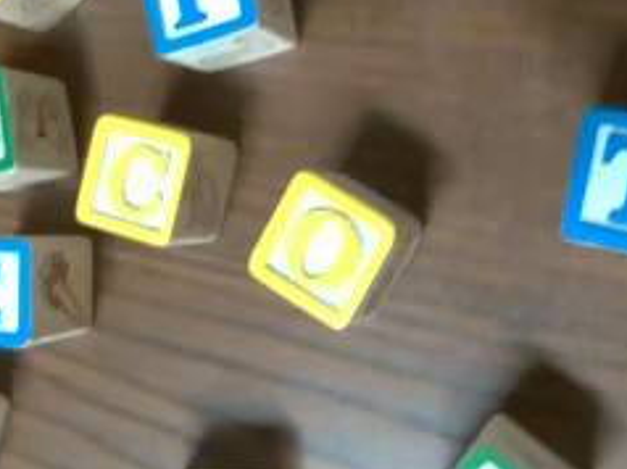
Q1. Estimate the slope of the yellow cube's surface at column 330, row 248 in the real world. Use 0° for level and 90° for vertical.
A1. 0°

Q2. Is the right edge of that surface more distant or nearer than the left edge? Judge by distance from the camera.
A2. nearer

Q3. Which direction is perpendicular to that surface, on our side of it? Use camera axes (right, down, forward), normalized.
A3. (-0.34, 0.03, -0.94)

